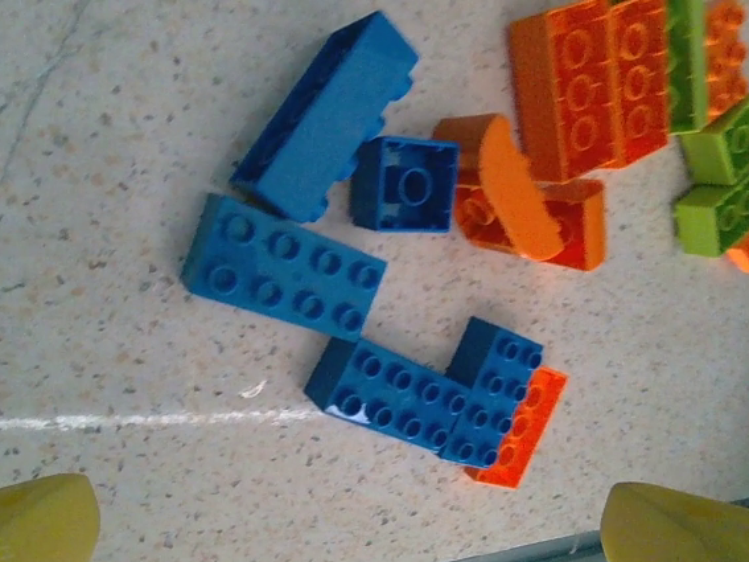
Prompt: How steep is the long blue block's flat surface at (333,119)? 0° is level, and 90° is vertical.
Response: 1°

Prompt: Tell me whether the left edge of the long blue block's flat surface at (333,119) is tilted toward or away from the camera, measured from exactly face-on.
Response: Toward

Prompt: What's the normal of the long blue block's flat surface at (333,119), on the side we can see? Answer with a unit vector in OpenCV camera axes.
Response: (0.48, 0.21, -0.85)

